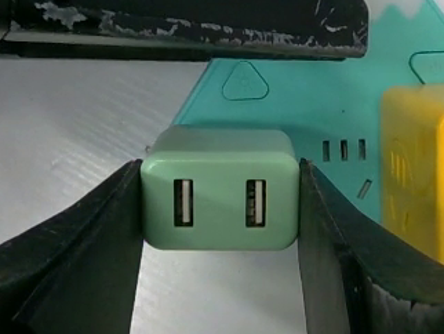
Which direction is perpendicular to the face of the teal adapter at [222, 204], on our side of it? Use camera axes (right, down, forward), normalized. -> (-0.03, 0.22, -0.97)
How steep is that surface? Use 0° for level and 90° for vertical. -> 14°
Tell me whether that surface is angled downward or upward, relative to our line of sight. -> downward
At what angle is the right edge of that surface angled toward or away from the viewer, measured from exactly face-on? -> 1° toward the viewer
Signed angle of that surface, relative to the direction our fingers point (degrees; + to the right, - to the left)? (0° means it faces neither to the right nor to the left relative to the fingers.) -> 1
